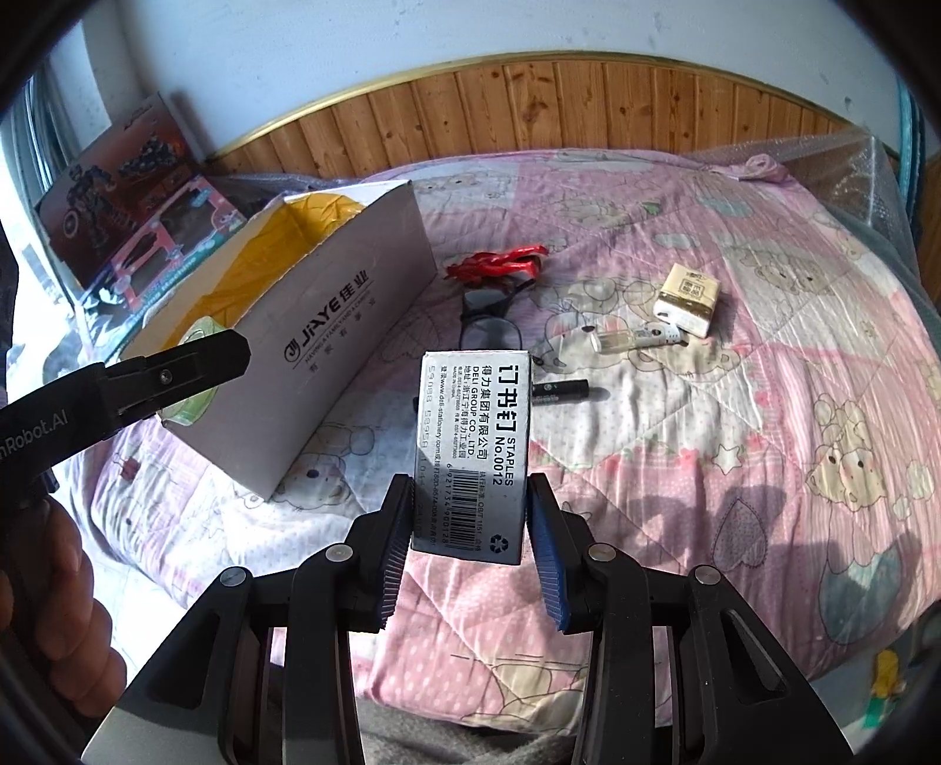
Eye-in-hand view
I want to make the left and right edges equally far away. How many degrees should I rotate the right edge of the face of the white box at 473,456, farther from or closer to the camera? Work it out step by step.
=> Normal (right, down, forward): x=-0.27, y=-0.18, z=-0.94
Result: Turn it 16° farther from the camera
